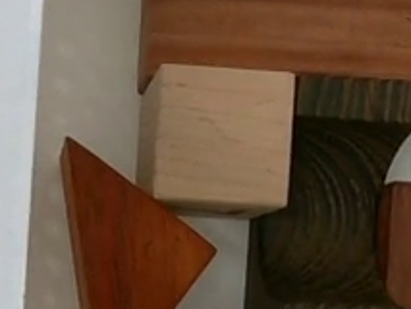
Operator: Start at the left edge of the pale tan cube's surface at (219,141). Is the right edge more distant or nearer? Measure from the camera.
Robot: more distant
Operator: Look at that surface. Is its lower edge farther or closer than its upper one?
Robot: closer
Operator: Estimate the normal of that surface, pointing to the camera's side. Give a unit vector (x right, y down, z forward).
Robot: x=0.32, y=-0.25, z=-0.92
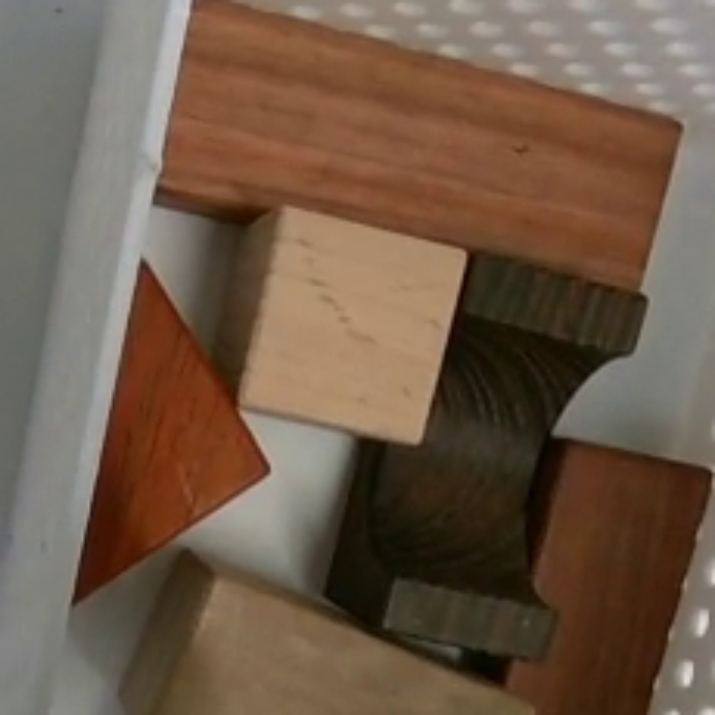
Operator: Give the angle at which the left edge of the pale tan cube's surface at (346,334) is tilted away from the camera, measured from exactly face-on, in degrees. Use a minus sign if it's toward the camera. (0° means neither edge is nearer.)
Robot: -18
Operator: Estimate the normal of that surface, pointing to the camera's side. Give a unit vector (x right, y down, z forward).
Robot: x=0.31, y=0.00, z=-0.95
